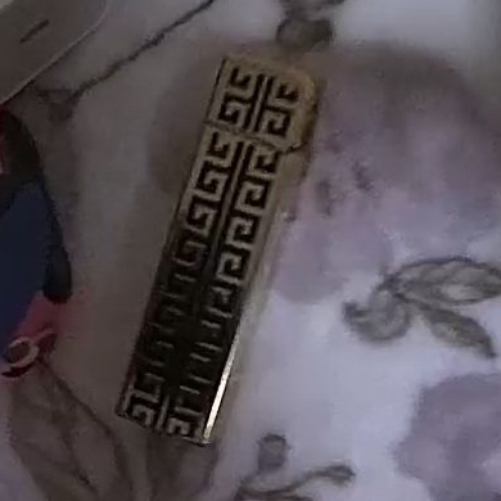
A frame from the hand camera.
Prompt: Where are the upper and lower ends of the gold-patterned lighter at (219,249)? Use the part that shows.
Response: (278,62) and (161,433)

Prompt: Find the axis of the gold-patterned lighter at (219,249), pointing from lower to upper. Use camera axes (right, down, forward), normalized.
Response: (0.30, -0.95, -0.07)

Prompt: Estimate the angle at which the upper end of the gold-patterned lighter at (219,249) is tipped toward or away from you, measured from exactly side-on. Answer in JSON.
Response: {"direction": "toward", "degrees": 5}

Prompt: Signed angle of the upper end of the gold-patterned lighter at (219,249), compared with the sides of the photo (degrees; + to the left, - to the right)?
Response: -17

